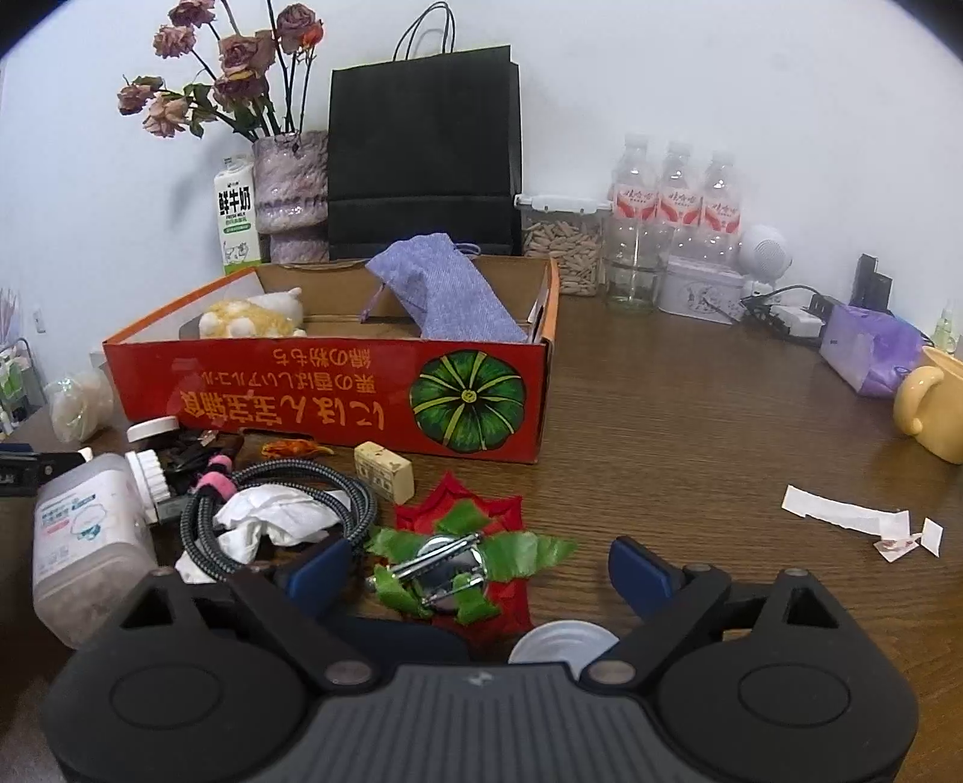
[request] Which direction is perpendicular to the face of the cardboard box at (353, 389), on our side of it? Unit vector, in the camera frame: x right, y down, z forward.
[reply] x=-0.15, y=0.49, z=-0.86
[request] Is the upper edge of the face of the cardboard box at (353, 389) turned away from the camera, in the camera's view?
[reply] no
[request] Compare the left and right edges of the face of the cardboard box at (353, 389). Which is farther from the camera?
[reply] left
